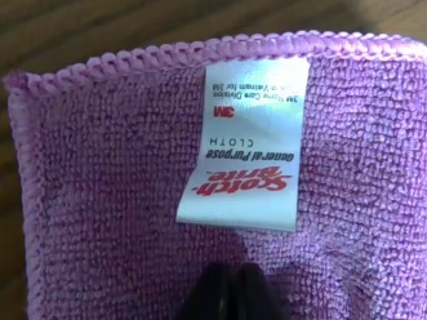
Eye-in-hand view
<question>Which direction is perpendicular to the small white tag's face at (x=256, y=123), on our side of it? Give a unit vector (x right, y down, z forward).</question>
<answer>x=0.13, y=0.18, z=-0.97</answer>
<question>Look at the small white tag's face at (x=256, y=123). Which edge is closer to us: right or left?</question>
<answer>left</answer>
